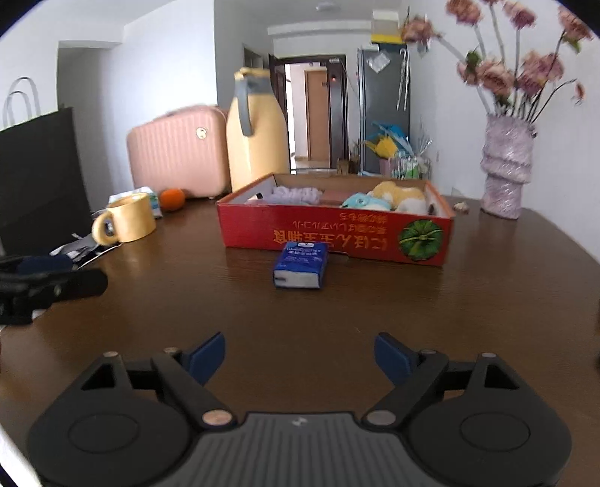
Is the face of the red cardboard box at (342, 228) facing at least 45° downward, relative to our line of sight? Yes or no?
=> no
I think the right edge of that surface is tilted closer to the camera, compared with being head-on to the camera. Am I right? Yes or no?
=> yes
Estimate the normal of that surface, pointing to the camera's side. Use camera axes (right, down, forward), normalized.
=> x=-0.27, y=0.46, z=-0.85
